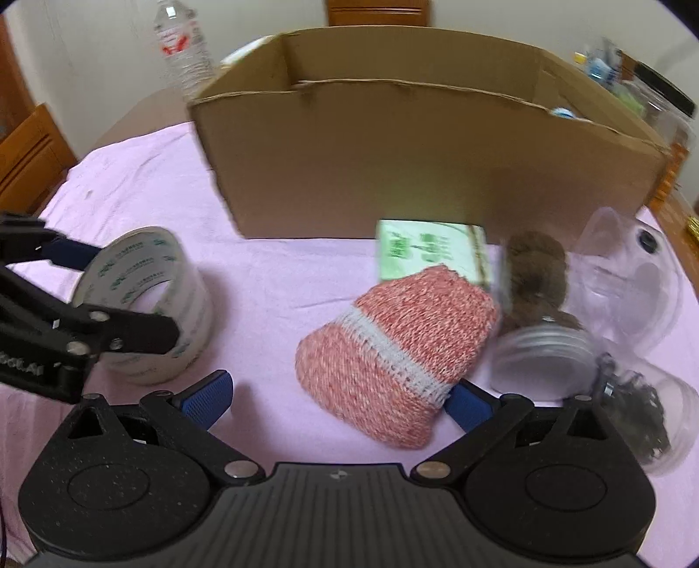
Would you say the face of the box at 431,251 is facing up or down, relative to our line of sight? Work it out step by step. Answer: Normal (right, down, forward): (-0.09, -0.57, -0.81)
Result: up
